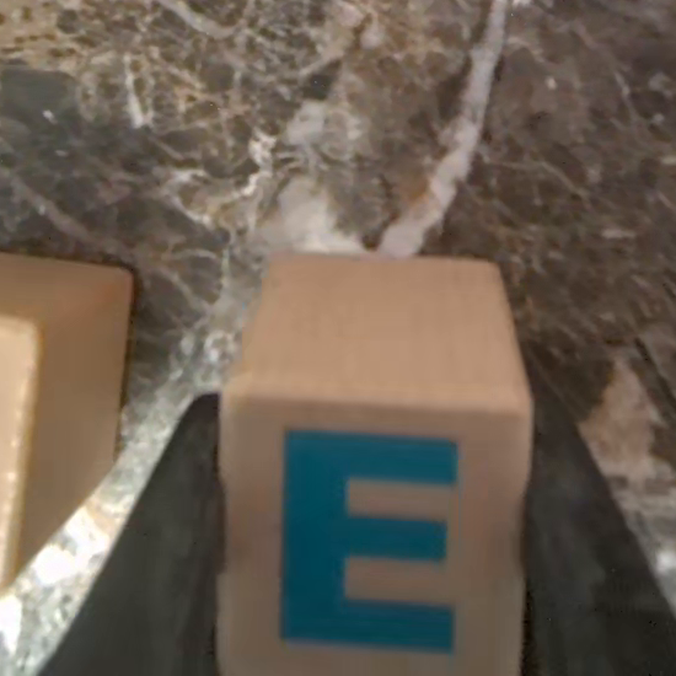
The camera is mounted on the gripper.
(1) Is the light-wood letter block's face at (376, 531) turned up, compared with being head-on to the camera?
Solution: no
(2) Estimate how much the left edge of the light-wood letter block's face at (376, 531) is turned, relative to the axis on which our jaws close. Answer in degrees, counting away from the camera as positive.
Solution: 3
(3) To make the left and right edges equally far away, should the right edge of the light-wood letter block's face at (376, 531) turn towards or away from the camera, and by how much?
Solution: turn it away from the camera by 3°
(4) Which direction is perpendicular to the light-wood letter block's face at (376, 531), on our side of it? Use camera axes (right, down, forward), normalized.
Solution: x=-0.08, y=0.36, z=-0.93
